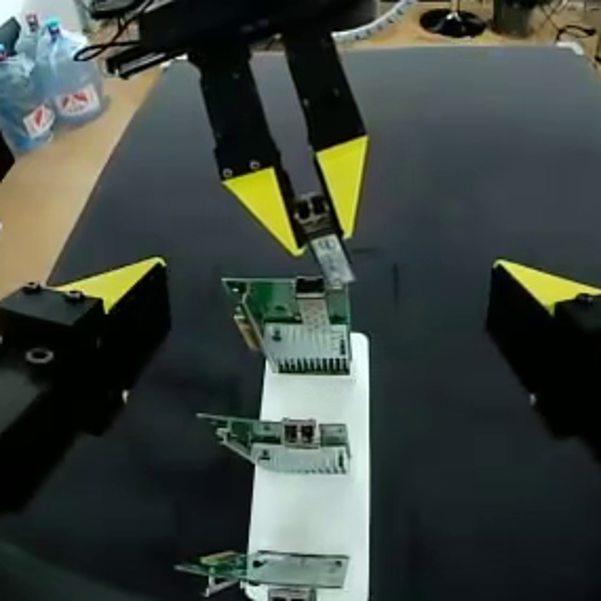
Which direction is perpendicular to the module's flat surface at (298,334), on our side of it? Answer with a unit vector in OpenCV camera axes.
(-0.08, 0.86, -0.51)
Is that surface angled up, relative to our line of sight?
No
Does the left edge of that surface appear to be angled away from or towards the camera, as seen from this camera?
Away from the camera
